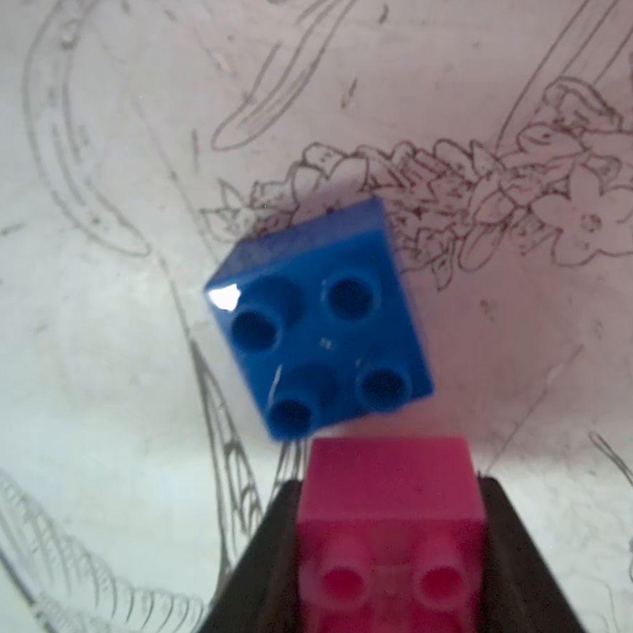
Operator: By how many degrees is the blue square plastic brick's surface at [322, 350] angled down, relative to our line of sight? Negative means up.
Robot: 31
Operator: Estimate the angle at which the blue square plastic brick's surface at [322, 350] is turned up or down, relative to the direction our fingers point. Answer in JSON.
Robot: {"direction": "up", "degrees": 8}
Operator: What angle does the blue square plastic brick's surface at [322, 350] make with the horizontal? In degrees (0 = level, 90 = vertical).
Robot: 3°
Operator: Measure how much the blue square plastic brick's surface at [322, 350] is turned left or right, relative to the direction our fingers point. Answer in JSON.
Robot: {"direction": "right", "degrees": 5}
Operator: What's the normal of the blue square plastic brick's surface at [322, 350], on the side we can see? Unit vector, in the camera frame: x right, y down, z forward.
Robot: [-0.06, 0.46, -0.88]
